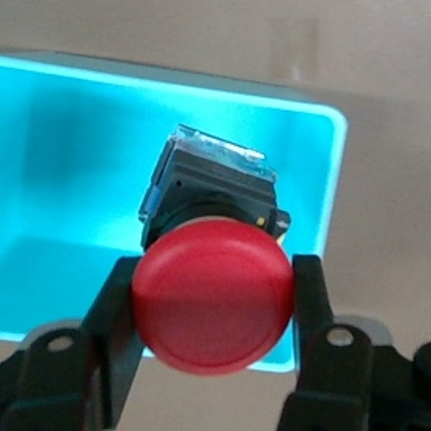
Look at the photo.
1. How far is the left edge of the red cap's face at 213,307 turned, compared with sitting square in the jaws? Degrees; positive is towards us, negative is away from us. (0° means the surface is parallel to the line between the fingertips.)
3
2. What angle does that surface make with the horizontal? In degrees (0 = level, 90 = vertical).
3 deg
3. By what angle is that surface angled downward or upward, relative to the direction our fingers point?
1 deg down
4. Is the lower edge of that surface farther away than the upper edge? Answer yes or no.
Yes
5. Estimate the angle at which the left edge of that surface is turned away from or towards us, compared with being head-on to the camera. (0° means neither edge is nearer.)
1 deg away
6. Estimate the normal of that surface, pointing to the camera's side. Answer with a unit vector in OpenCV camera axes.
[-0.02, 0.34, -0.94]
